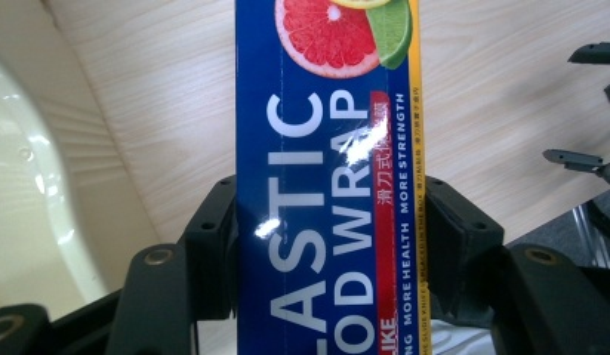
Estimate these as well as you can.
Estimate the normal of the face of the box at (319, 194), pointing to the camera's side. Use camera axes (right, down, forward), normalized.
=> (0.06, -0.07, -1.00)
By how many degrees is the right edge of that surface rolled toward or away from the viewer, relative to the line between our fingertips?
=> away by 2 deg
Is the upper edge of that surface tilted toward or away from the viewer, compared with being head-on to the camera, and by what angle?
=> away by 1 deg
